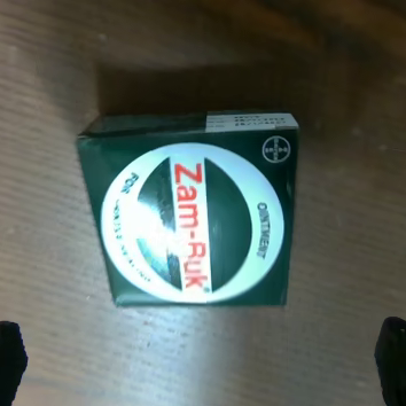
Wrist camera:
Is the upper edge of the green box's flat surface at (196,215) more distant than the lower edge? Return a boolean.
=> False
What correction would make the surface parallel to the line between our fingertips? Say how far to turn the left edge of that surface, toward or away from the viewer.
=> Turn it toward the viewer by 2 deg
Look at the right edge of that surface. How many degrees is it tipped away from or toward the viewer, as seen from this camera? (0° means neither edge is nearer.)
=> Toward by 2 deg
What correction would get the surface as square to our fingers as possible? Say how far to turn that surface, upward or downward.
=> Turn it down by 1 deg
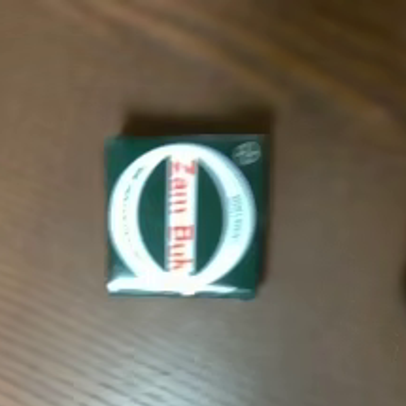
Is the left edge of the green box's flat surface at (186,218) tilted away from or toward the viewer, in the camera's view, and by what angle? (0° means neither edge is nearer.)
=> Away by 4 deg
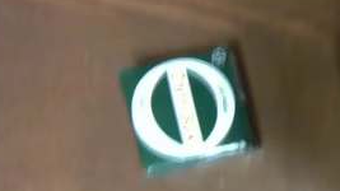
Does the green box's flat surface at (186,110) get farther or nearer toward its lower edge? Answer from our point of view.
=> Nearer
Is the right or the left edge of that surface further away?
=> Left
